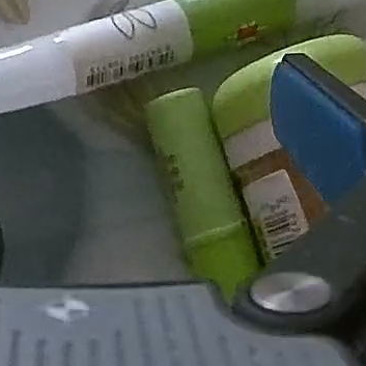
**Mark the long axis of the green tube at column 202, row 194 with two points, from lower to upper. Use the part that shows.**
column 233, row 296 and column 171, row 92

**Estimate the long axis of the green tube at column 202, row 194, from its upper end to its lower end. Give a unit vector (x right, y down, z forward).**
(0.29, 0.96, -0.05)

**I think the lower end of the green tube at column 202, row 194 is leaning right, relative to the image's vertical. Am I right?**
yes

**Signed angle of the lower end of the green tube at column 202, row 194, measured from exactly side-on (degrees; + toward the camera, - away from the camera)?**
2

